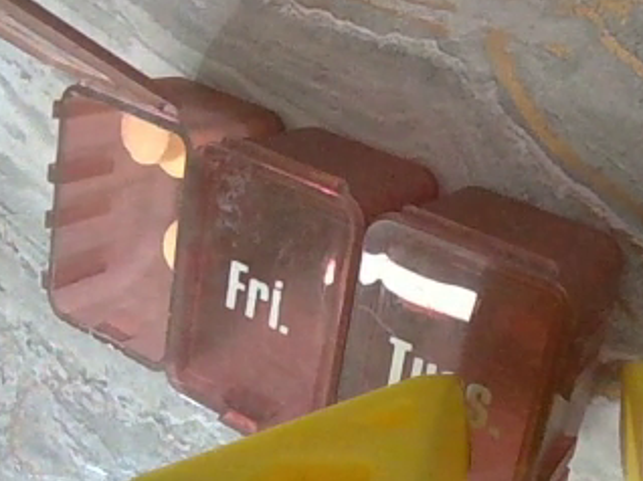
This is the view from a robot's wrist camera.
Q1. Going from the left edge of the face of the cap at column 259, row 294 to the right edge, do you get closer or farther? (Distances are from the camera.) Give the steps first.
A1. Normal (right, down, forward): [-0.62, 0.24, -0.74]
Result: closer

